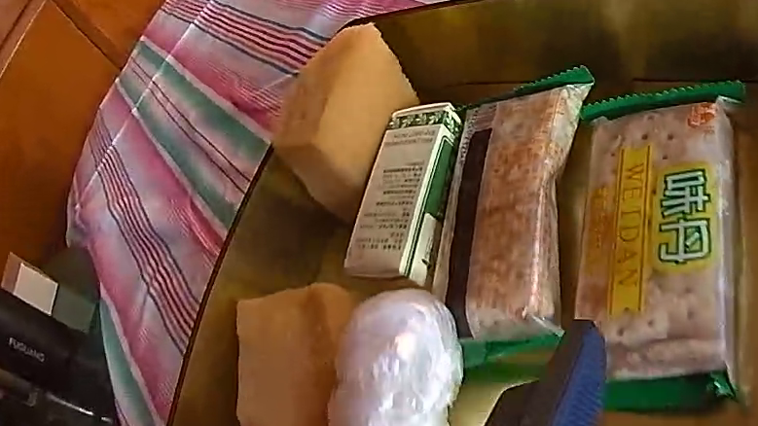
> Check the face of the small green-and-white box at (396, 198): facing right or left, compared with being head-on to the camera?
left
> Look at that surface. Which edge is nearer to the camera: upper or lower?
the lower edge
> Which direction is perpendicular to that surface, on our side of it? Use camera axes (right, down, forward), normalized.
(-0.60, -0.44, -0.66)
